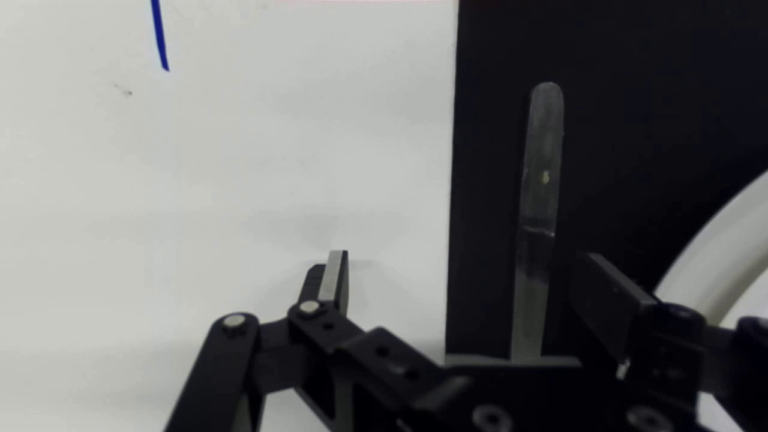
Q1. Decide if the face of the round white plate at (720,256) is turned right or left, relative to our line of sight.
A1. right

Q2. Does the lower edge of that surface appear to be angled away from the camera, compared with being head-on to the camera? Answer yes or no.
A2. yes

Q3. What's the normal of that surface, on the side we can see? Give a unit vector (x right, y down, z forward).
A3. [0.10, 0.21, -0.97]

